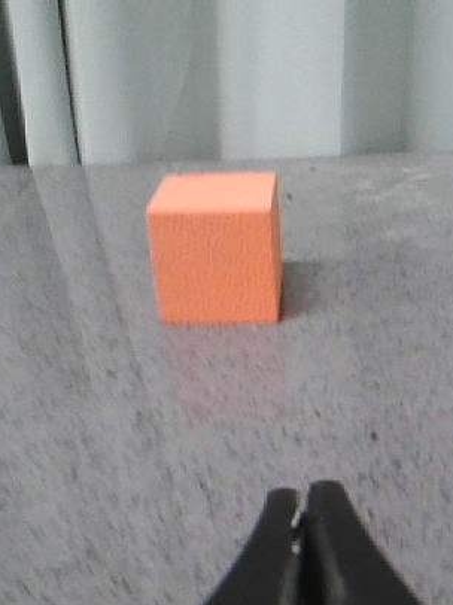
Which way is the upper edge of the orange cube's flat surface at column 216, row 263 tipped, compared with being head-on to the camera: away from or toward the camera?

toward the camera

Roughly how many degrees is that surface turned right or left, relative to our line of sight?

left by 8°

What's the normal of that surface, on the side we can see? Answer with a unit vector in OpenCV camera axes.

(-0.11, 0.45, -0.89)

